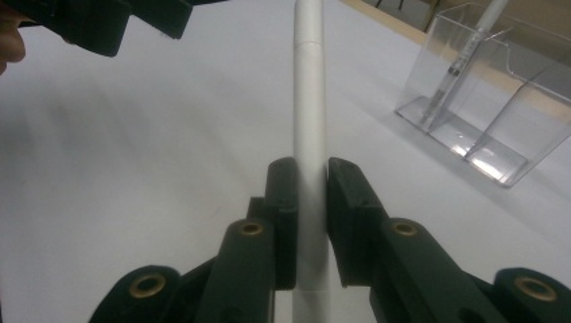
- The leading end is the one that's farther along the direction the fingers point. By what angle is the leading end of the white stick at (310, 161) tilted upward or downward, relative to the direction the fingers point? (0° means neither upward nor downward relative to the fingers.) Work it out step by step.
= Ends: upper (305, 0); lower (316, 322)
Axis, lower to upper (right, down, forward): (-0.02, -0.98, 0.18)
Fingers: (-0.01, -0.29, 0.96)
Result: Up by 62°.
